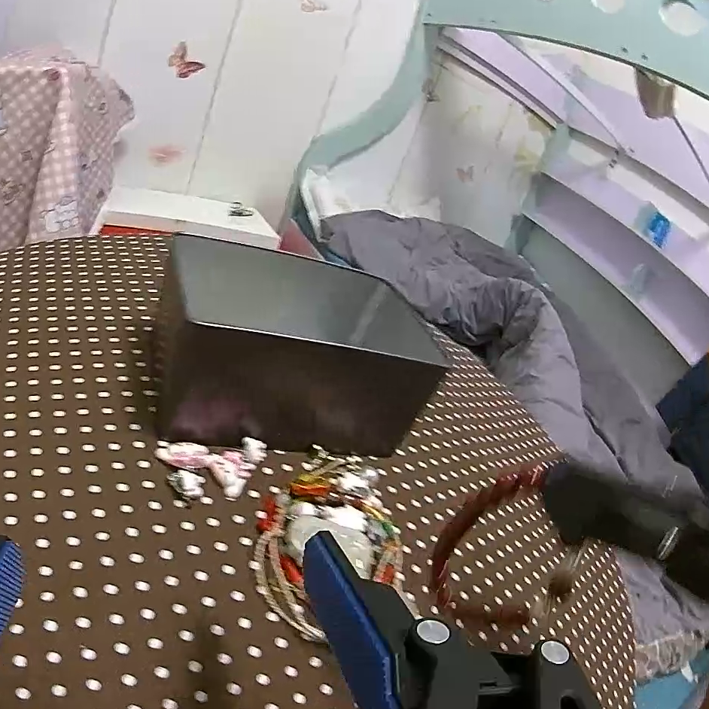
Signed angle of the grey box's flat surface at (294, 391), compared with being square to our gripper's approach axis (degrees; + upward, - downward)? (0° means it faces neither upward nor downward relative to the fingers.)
-28

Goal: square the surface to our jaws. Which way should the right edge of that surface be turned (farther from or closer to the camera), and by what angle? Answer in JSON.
{"turn": "closer", "degrees": 3}

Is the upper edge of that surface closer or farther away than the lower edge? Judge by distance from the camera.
closer

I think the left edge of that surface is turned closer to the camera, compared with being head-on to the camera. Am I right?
yes

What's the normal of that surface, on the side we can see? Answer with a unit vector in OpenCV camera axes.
(0.37, 0.59, -0.72)

